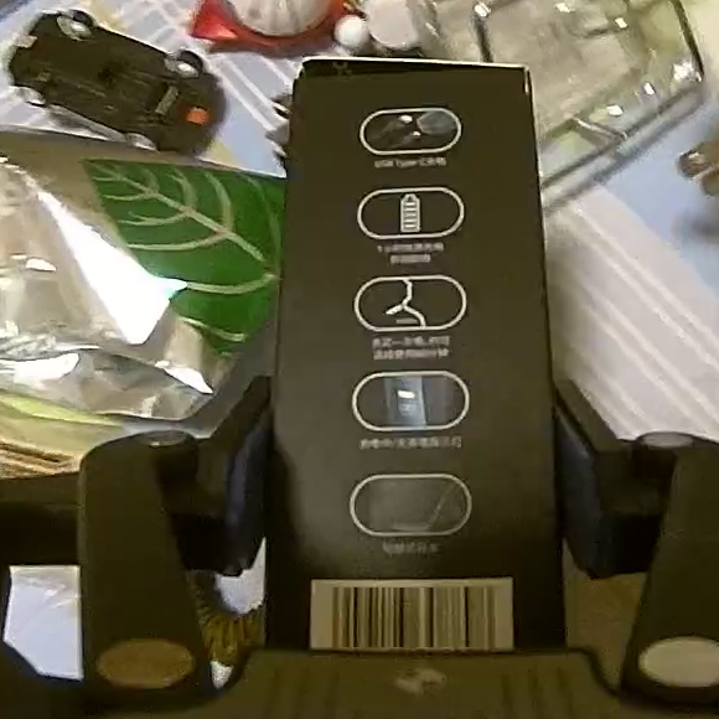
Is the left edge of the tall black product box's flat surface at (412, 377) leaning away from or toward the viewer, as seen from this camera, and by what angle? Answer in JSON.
{"direction": "away", "degrees": 1}
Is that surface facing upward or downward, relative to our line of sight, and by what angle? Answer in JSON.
{"direction": "up", "degrees": 17}
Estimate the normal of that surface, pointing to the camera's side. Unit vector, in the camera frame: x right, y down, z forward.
[-0.06, -0.31, -0.95]
